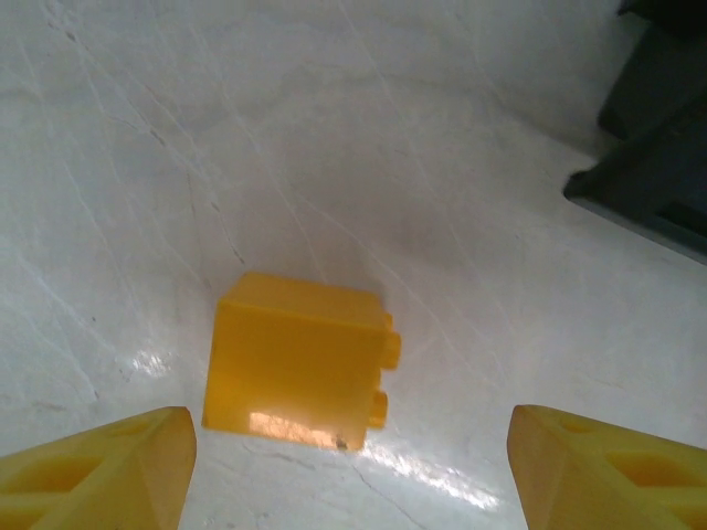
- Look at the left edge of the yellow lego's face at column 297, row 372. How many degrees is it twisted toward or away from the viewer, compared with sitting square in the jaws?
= 1° toward
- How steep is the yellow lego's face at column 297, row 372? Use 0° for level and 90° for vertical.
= 0°
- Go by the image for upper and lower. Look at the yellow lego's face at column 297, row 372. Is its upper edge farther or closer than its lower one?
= closer
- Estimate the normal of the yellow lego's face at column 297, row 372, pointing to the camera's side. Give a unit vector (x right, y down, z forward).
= (0.04, 0.19, -0.98)
